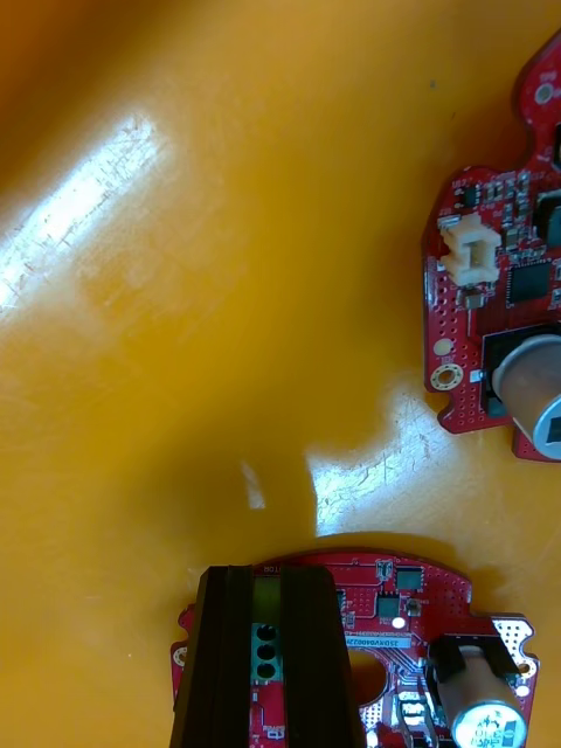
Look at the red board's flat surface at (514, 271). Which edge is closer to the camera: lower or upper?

Upper

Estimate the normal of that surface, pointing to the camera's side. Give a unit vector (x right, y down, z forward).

[0.06, 0.55, -0.84]

